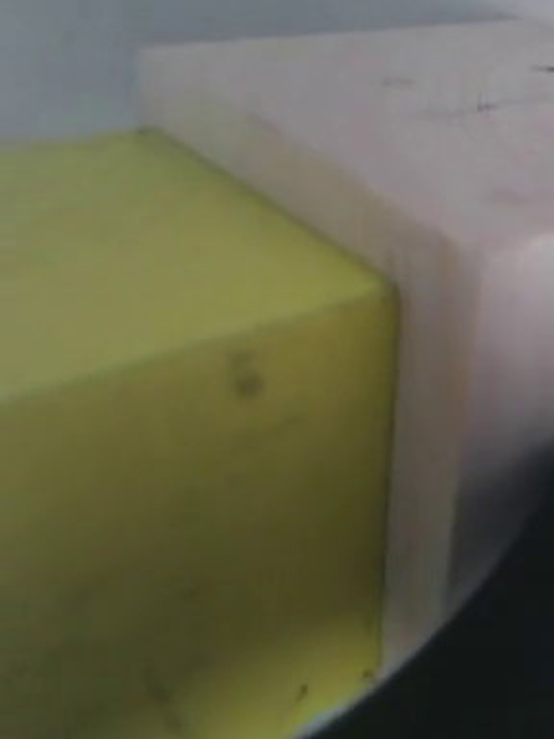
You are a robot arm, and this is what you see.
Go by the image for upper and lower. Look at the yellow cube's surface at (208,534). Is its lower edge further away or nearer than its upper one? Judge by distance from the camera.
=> Further away.
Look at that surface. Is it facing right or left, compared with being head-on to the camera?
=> Right.
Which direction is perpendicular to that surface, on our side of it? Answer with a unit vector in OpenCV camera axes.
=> x=0.52, y=0.41, z=-0.75
